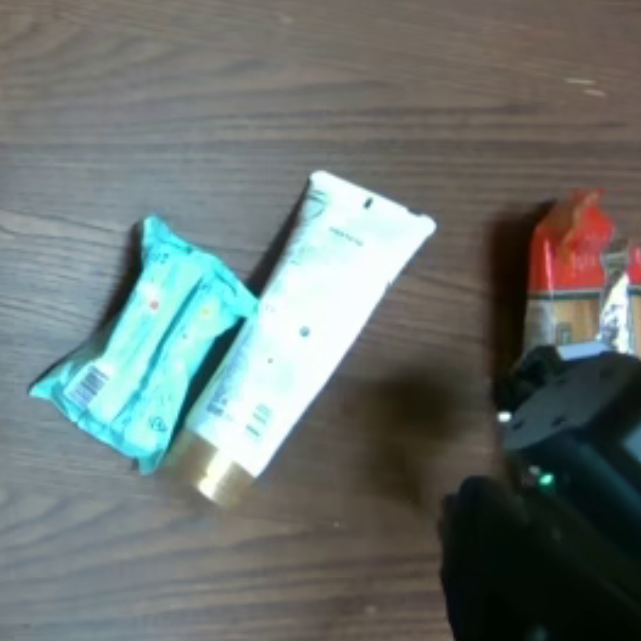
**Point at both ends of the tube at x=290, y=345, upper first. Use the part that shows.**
x=381, y=194 and x=200, y=493

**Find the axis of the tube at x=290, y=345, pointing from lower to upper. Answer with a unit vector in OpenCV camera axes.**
x=0.47, y=-0.81, z=0.36

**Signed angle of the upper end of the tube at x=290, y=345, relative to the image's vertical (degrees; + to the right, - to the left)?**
31

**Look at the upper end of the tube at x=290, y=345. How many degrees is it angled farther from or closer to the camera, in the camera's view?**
19° farther from the camera.

